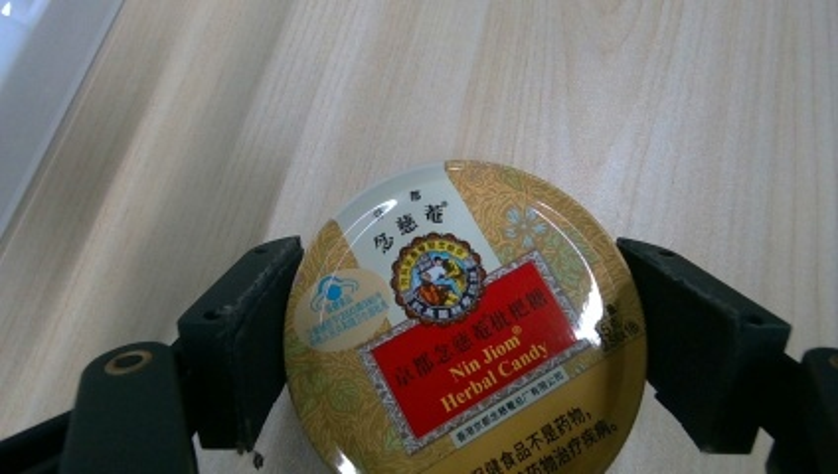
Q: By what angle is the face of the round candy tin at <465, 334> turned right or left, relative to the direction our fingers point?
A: 1° right
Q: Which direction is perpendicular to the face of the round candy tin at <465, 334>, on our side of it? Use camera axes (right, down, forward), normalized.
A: x=0.01, y=-0.24, z=-0.97
